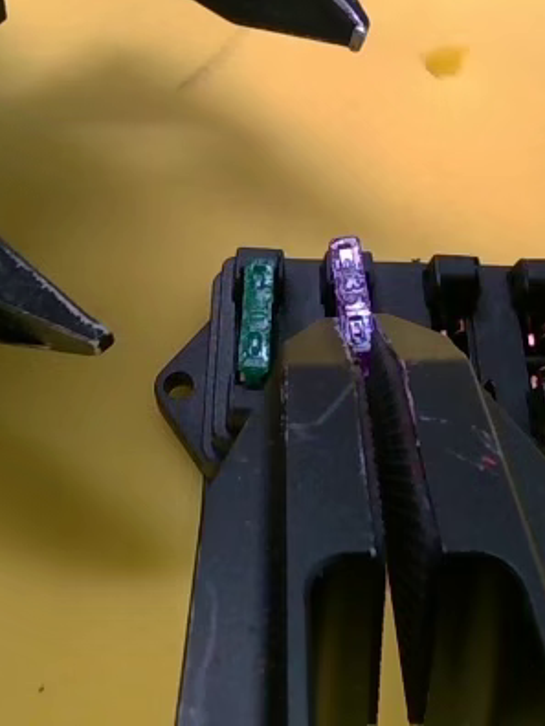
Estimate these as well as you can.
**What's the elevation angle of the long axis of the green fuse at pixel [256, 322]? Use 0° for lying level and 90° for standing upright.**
6°.

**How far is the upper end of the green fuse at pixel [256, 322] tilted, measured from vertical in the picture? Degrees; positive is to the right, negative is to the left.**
3

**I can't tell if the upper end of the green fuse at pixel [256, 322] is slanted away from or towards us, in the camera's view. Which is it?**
Away.

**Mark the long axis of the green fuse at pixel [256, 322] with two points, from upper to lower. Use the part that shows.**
[260, 258] and [252, 387]

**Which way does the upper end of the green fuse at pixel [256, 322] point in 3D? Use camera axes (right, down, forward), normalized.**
x=0.03, y=-0.87, z=0.50

